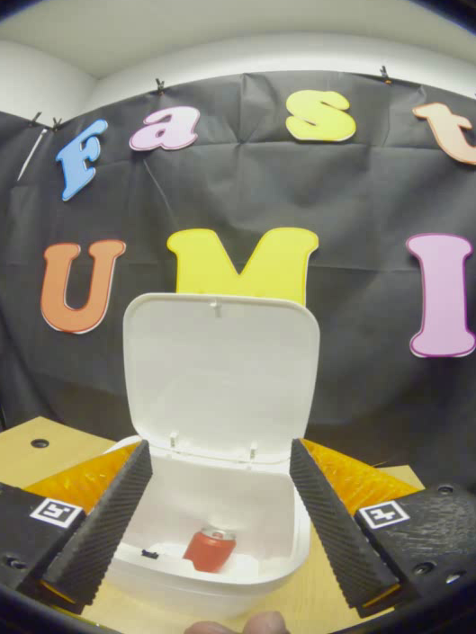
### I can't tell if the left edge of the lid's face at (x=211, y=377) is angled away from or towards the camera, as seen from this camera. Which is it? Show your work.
Normal (right, down, forward): (-0.15, 0.14, -0.98)
Result: Away.

